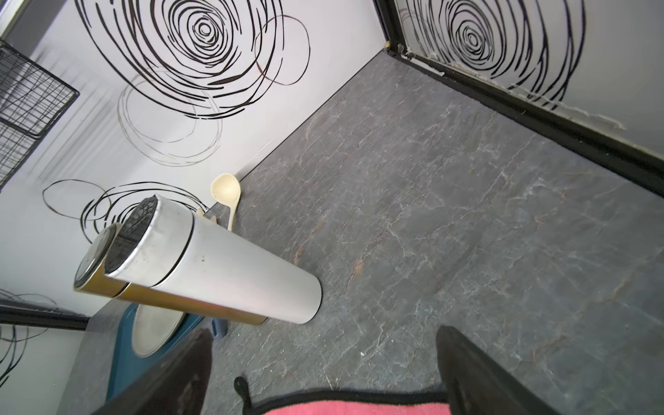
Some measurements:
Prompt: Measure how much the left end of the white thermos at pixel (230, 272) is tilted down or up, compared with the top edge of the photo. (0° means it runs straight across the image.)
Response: 21 deg up

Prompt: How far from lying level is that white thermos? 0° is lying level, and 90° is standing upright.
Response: 89 deg

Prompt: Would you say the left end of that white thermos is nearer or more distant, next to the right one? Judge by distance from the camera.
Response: Nearer

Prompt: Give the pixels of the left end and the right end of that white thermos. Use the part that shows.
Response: (118, 230) and (319, 306)

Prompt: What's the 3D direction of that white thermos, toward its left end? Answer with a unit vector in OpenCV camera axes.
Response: (-0.50, -0.47, -0.73)

